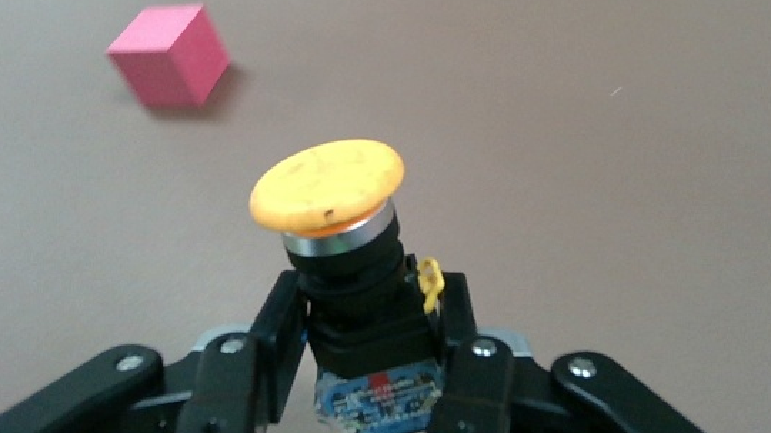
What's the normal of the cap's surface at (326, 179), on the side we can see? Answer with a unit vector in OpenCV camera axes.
(-0.18, -0.80, -0.57)
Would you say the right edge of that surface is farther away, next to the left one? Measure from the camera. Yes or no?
no
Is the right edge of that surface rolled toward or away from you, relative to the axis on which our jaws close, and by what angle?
8 degrees toward me
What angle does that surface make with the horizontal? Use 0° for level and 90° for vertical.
17 degrees
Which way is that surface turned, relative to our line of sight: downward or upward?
upward
